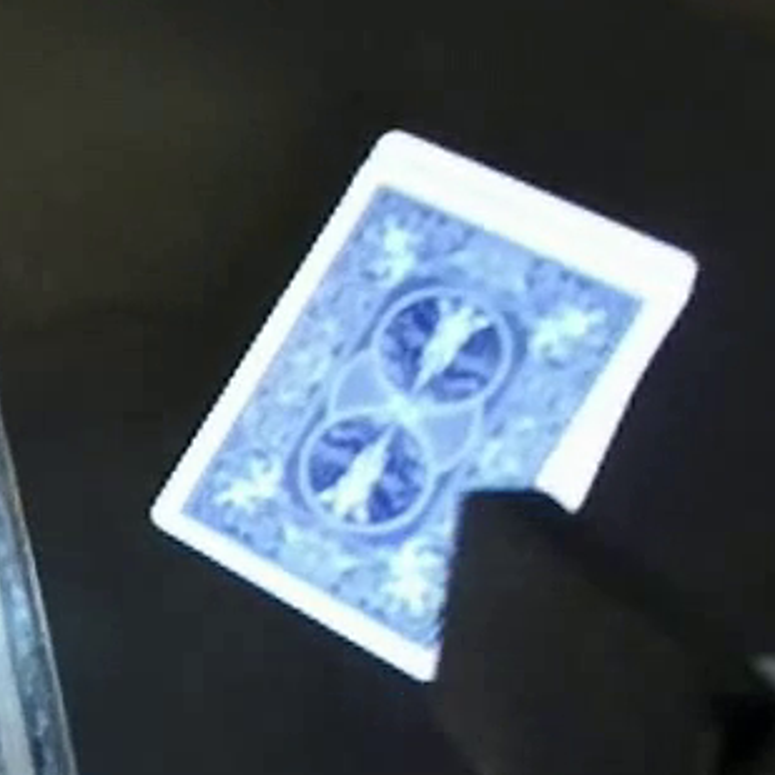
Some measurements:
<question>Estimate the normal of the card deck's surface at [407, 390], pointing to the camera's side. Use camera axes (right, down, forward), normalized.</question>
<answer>(-0.06, -0.21, -0.97)</answer>
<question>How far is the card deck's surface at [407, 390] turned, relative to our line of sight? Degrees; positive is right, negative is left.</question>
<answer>-3</answer>
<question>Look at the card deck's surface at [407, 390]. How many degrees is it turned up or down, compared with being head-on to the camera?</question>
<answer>Up by 12°.</answer>
